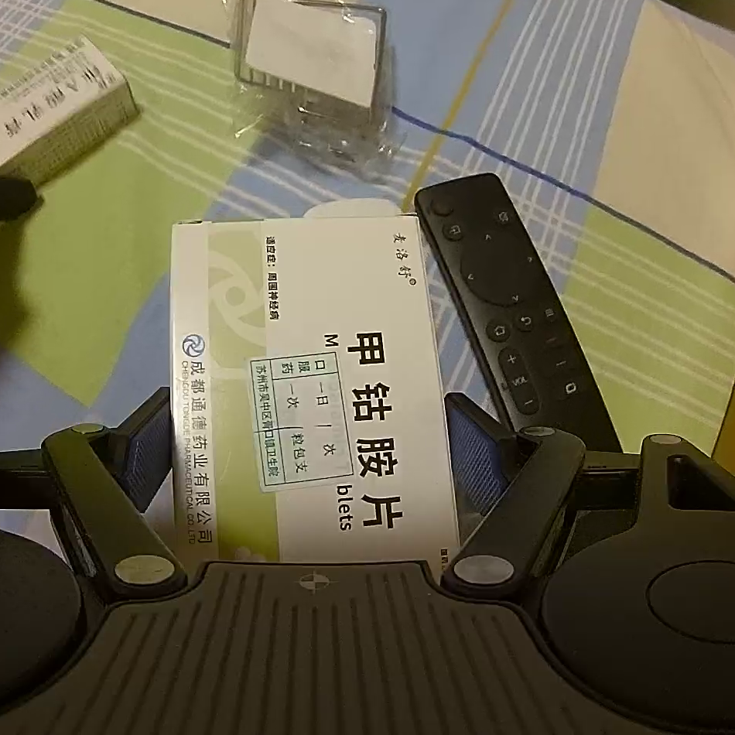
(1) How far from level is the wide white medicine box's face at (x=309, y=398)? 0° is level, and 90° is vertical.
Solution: 3 degrees.
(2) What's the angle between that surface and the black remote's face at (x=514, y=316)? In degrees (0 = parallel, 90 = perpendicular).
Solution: 5 degrees.
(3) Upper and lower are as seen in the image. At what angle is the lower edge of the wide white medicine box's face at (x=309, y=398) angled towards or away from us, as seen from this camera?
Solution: 10 degrees towards.
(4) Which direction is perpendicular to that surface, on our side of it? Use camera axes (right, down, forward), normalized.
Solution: x=0.16, y=-0.23, z=-0.96
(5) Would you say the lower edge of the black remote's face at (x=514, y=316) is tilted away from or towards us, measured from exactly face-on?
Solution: Towards.
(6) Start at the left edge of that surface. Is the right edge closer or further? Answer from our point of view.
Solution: Further.
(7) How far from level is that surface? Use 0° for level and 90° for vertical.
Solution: 4 degrees.
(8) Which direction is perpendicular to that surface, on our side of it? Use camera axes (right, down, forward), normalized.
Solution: x=0.07, y=-0.25, z=-0.97
